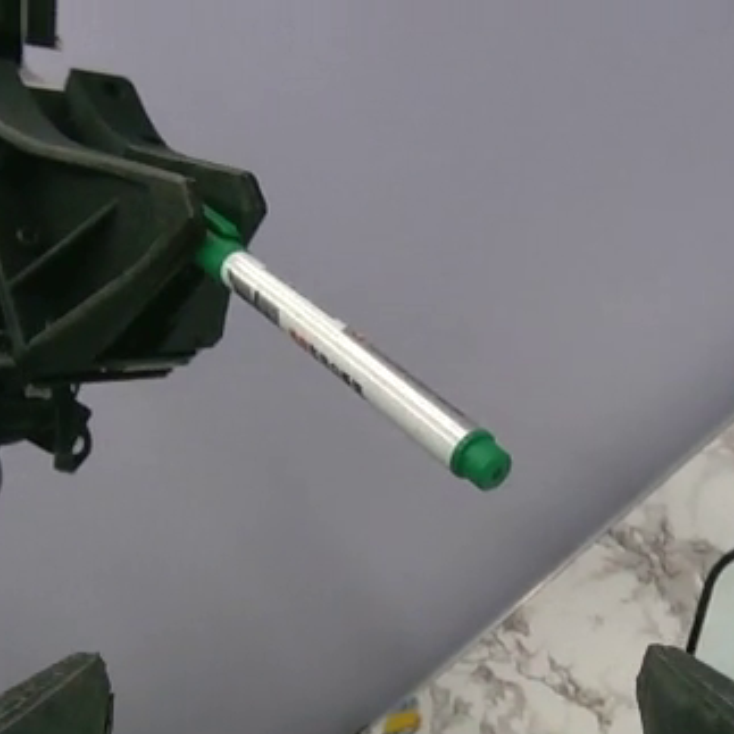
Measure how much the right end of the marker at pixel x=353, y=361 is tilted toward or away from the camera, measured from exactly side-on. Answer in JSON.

{"direction": "toward", "degrees": 46}

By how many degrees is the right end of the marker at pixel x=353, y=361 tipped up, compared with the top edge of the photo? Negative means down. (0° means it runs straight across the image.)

-39

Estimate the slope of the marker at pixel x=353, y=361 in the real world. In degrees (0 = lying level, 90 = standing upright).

29 deg

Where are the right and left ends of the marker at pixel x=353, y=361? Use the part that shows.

x=503, y=480 and x=192, y=233

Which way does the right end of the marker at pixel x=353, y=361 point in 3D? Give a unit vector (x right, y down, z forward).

(0.58, 0.45, -0.68)

